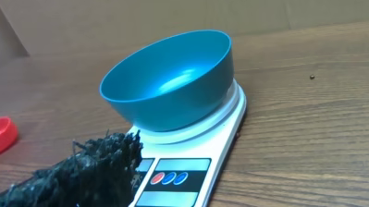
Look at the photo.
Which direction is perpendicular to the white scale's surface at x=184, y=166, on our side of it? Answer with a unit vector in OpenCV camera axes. [-0.38, -0.73, -0.57]
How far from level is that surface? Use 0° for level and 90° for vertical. 5°.
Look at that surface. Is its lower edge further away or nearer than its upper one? Nearer.
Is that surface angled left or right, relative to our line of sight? Left.
